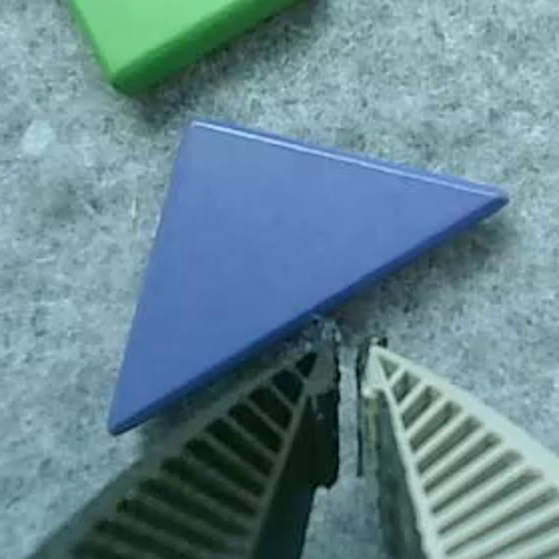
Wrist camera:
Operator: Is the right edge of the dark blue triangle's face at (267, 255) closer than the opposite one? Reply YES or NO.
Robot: YES
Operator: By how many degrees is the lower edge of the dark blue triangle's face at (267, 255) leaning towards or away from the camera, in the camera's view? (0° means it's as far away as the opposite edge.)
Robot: towards by 4 degrees
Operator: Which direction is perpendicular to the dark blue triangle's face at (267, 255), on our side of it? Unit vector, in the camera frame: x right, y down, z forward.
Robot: (-0.21, -0.05, -0.98)
